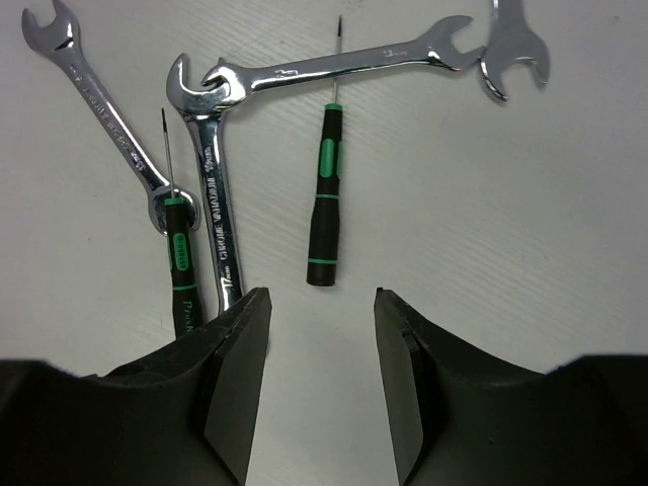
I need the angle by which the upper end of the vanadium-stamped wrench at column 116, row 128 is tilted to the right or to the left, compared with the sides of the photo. 34 deg left
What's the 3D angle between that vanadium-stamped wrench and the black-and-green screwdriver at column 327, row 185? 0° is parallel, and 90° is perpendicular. 38 deg
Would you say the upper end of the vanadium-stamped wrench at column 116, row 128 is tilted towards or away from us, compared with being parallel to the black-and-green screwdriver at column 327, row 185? away
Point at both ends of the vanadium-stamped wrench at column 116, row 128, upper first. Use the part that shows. column 34, row 6 and column 179, row 223
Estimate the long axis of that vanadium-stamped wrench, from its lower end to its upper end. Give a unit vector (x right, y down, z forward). (-0.55, -0.83, -0.03)
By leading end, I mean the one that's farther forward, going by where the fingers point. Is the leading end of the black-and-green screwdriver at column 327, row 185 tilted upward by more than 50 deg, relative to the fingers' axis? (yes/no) no
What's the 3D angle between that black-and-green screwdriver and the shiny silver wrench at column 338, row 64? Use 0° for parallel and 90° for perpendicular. 77 deg
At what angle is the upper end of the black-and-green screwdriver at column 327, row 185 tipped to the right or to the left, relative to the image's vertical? 4 deg right
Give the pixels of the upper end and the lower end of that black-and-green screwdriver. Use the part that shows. column 335, row 78 and column 320, row 286
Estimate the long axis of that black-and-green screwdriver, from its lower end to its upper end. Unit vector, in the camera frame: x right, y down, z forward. (0.07, -1.00, -0.02)
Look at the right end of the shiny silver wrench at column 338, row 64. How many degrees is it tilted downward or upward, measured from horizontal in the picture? 10 deg up
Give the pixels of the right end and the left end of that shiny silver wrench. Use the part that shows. column 483, row 38 and column 203, row 90
